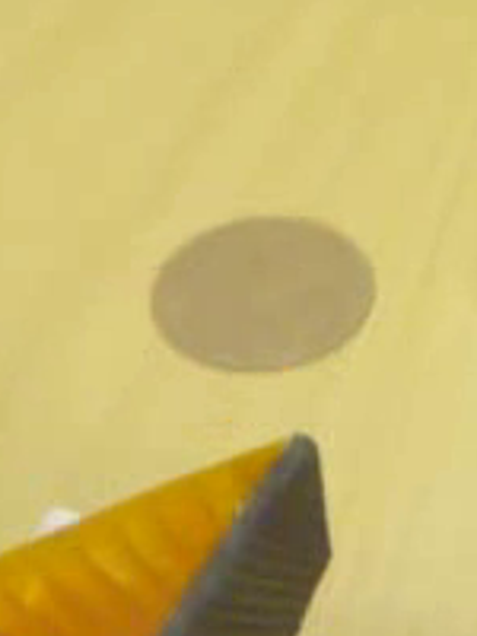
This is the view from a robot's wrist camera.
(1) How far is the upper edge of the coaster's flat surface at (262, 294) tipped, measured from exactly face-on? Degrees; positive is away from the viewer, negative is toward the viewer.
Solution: 43
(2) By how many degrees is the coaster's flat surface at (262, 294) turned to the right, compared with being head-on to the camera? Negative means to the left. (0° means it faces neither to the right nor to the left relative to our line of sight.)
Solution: -14
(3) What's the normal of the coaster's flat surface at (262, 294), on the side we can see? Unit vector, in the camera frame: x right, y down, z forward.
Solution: (-0.20, -0.65, -0.73)
